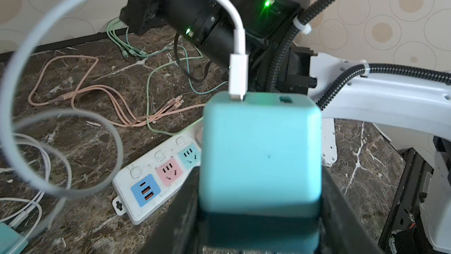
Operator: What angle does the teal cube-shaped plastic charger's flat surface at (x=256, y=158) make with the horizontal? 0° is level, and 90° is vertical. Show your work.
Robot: Normal (right, down, forward): x=-0.15, y=0.25, z=-0.96
Up: x=0.27, y=-0.45, z=-0.85
Result: 49°
